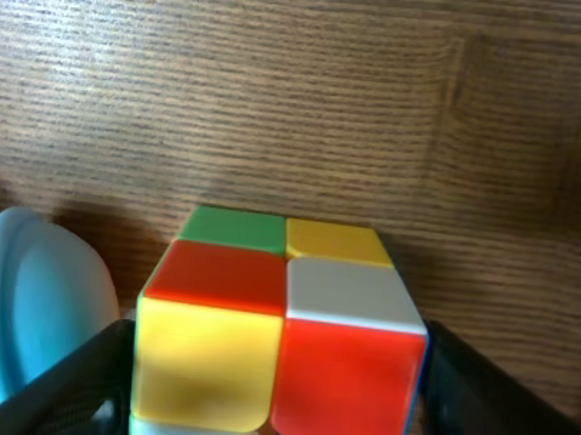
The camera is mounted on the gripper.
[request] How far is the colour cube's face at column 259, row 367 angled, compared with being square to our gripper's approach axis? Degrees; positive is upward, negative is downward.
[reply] 14
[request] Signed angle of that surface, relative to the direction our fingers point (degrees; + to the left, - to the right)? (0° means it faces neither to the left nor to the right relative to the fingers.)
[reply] 0
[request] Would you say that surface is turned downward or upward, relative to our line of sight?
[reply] Downward.
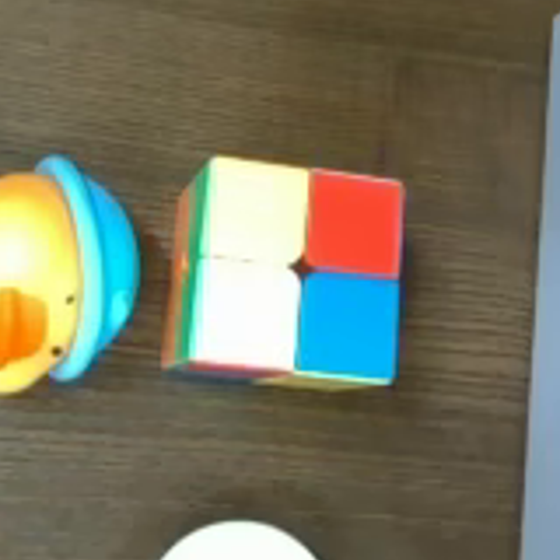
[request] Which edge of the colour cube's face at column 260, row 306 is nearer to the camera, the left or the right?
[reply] The left edge.
